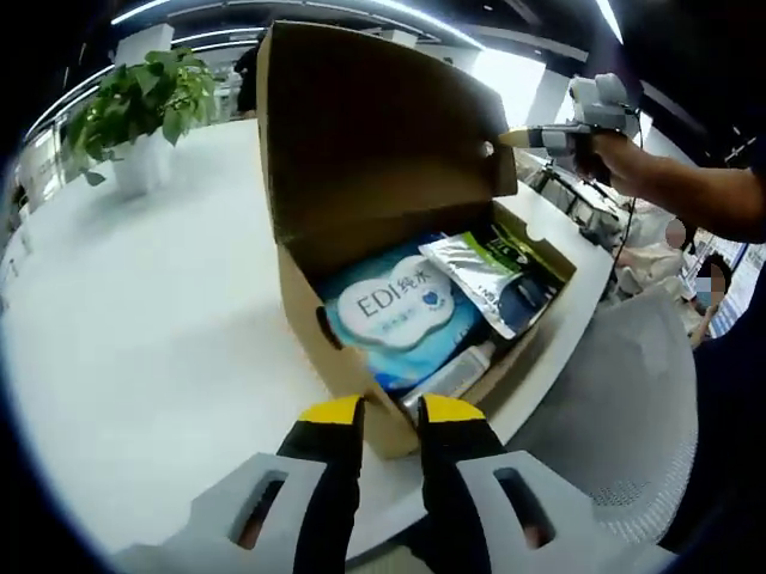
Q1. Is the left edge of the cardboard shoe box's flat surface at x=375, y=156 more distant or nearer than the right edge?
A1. Nearer.

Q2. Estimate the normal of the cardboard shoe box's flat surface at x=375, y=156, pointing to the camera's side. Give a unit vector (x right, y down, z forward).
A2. [0.63, 0.39, -0.67]

